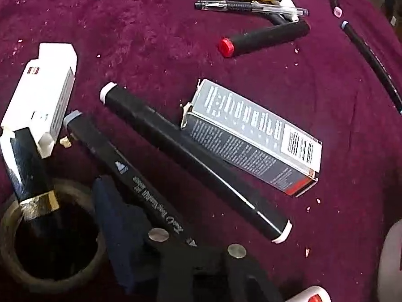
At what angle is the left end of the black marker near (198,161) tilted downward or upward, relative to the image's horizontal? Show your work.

Ends: left (102,88); right (286,238)
Result: up by 39°

